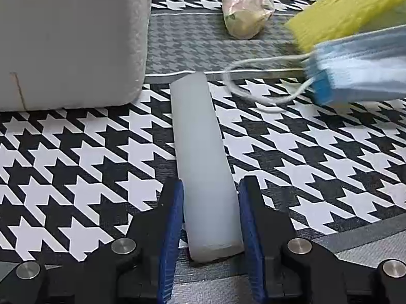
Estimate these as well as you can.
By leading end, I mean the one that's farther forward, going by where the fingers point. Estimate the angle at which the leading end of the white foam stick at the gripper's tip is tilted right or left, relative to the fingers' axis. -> 9 degrees left
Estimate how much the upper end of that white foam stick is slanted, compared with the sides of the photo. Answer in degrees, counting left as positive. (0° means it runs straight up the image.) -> 11
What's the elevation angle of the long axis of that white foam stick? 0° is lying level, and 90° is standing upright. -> 0 degrees
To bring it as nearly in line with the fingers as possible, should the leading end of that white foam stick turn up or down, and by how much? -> turn it 23 degrees down
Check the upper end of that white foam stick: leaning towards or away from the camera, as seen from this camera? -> away from the camera
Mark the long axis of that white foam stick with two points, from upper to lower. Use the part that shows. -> (185, 74) and (221, 259)
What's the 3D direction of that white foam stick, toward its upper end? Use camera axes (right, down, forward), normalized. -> [-0.14, -0.72, 0.68]
